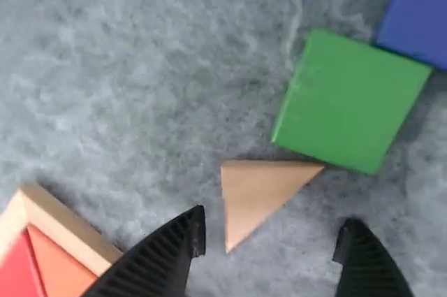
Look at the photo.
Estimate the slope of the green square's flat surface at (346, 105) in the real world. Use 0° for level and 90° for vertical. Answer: 2°
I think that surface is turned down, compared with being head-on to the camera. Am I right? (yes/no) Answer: yes
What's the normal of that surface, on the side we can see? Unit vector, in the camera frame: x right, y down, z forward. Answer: [-0.16, 0.27, -0.95]
